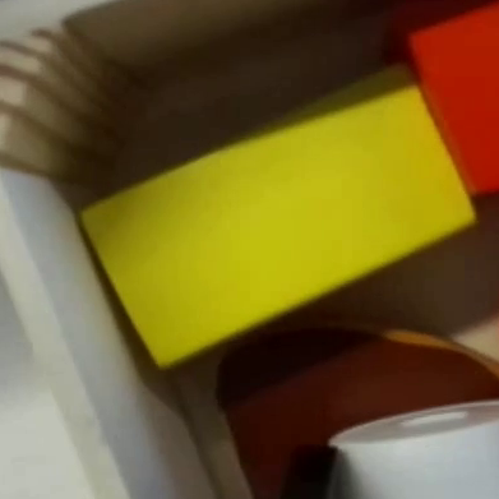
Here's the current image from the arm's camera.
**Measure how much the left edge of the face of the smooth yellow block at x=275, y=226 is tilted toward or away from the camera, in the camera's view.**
3° away from the camera

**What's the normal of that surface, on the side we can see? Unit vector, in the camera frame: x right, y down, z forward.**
[-0.08, 0.02, -1.00]

